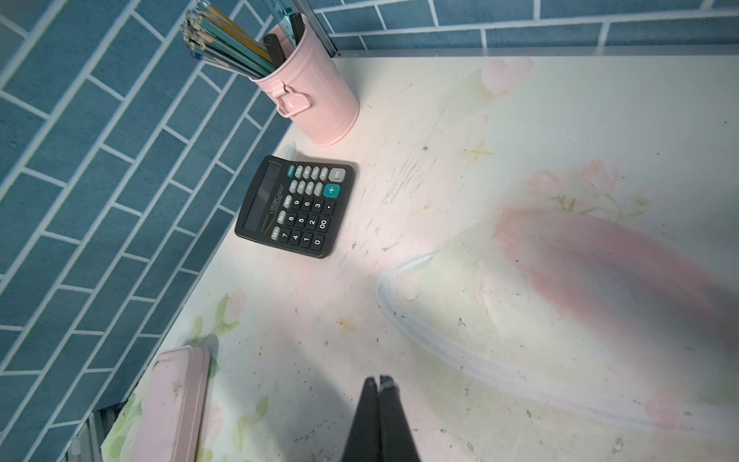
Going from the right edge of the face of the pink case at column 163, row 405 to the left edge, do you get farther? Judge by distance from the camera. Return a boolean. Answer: True
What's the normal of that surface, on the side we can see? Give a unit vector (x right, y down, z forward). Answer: x=-0.45, y=-0.37, z=-0.81
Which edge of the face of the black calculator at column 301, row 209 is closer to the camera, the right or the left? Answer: Right
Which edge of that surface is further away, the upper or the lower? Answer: Upper
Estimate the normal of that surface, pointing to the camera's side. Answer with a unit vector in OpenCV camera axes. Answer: x=-0.33, y=-0.35, z=-0.88
